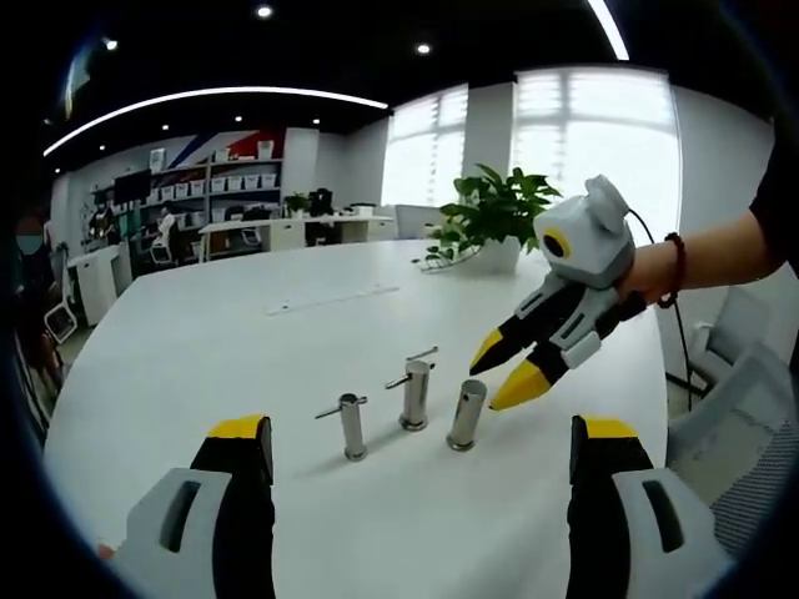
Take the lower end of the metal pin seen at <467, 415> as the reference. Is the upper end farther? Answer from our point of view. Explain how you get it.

Ends: upper <476, 380>; lower <457, 451>
Axis, lower to upper (right, down, forward): (0.04, -0.94, -0.35)
Result: no

